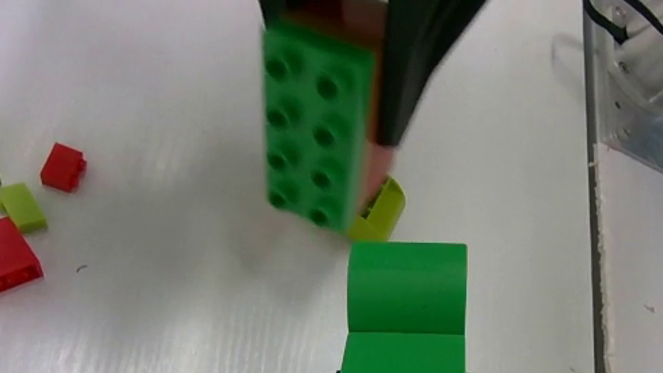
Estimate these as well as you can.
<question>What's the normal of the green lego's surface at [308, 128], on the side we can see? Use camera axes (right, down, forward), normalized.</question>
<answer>[-0.37, 0.53, -0.76]</answer>
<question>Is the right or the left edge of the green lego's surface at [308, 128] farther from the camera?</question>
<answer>Left.</answer>
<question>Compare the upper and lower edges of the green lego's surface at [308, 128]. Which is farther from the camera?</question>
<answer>Lower.</answer>
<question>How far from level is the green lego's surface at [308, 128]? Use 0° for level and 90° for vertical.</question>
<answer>76°.</answer>
